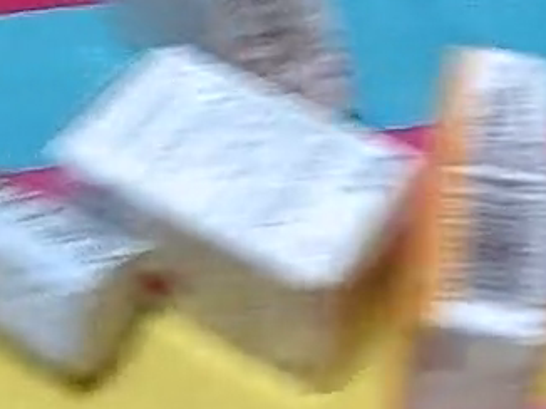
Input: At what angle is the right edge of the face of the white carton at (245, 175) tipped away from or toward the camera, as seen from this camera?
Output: Toward by 1 deg.
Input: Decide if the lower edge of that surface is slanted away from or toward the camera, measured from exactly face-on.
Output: Toward.
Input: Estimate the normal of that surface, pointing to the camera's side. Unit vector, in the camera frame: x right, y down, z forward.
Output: x=0.00, y=-0.64, z=-0.77
